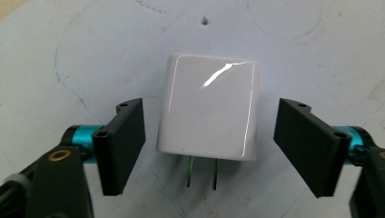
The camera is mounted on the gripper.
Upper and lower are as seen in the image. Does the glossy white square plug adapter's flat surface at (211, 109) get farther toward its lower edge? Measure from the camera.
no
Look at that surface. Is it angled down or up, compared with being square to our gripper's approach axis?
up
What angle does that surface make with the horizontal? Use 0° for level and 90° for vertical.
3°
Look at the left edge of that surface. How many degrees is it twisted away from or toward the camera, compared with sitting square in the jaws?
1° away from the camera
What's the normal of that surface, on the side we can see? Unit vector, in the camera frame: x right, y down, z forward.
x=-0.02, y=-0.15, z=-0.99
